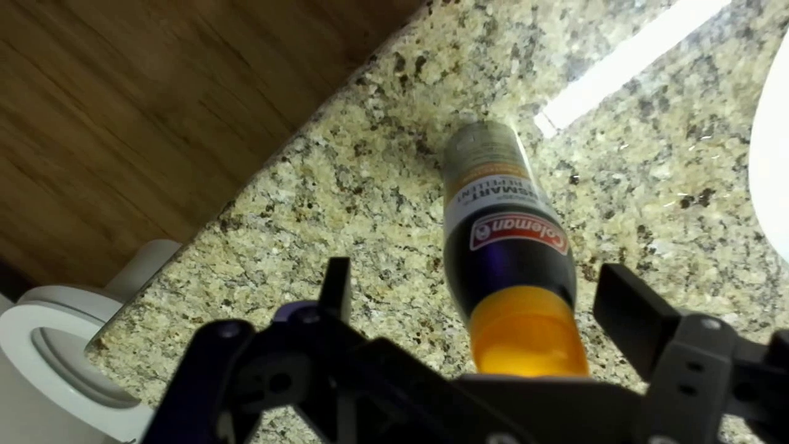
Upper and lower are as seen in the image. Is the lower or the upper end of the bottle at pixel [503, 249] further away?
the upper end
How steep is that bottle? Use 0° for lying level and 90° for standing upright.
80 deg
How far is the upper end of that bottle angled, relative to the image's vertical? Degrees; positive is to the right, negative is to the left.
-13
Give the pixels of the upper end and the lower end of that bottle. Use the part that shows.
[475, 123] and [534, 383]
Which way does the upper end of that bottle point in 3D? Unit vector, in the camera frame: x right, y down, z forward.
x=0.06, y=-0.58, z=0.82
